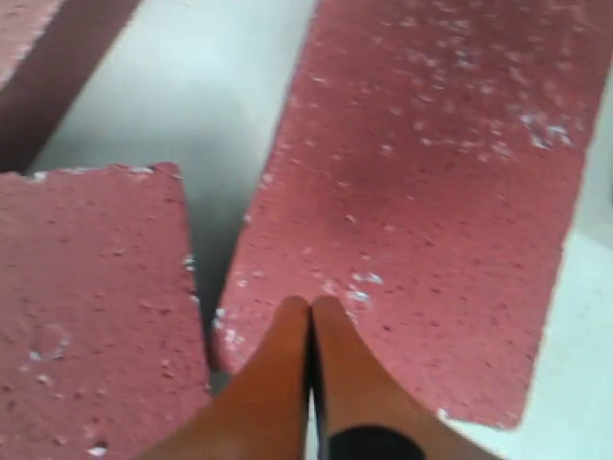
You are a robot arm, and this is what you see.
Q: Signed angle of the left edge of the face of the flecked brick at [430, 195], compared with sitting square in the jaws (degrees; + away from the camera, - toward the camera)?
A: -2
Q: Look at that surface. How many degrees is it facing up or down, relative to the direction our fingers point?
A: 26 degrees up
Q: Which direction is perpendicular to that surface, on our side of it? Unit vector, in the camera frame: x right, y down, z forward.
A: [0.04, -0.05, -1.00]
